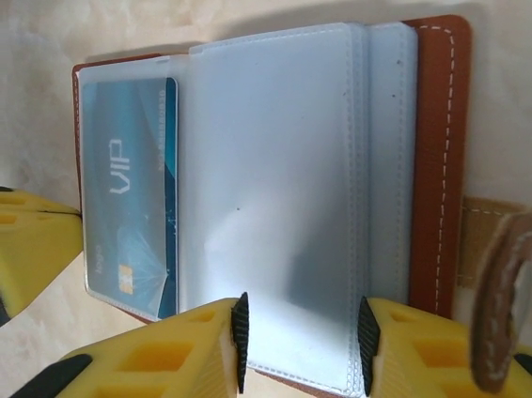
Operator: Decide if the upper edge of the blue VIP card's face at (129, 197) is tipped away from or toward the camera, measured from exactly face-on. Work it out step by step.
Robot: Normal (right, down, forward): x=-0.62, y=0.11, z=-0.78
Result: toward
